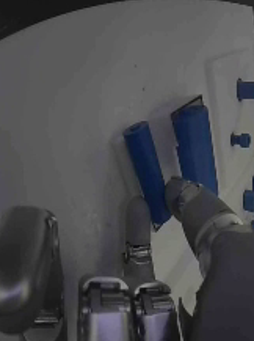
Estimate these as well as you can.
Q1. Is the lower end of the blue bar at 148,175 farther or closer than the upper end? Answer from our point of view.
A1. Farther.

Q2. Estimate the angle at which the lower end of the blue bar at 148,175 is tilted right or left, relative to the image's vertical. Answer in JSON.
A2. {"direction": "right", "degrees": 16}

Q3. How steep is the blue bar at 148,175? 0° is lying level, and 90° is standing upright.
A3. 1 deg.

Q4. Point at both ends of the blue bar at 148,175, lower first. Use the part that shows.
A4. 163,224 and 134,125

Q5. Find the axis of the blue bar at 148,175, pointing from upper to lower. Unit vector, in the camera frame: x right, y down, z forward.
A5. x=0.37, y=0.89, z=0.27

